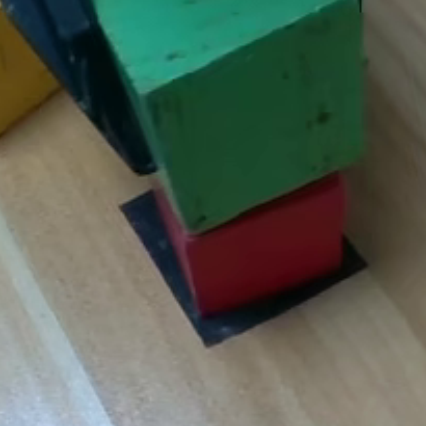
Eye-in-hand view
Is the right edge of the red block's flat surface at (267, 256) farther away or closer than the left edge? Farther away.
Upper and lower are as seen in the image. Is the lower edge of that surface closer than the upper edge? Nope.
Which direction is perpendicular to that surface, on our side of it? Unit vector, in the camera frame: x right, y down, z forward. (0.31, 0.74, -0.60)
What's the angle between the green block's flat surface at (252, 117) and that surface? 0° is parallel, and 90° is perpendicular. 6°.
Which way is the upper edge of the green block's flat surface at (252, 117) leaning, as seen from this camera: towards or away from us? Towards us.
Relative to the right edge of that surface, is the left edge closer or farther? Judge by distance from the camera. Closer.
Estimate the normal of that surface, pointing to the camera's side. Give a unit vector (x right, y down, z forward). (0.36, 0.66, -0.66)
